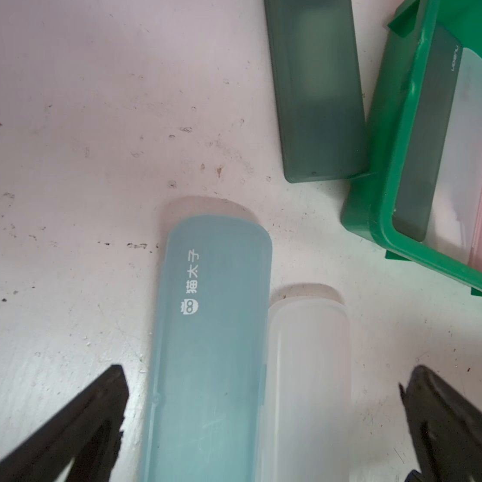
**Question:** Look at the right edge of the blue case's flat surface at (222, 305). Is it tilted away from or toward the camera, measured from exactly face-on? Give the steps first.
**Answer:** Normal (right, down, forward): (0.34, 0.04, -0.94)
Result: away

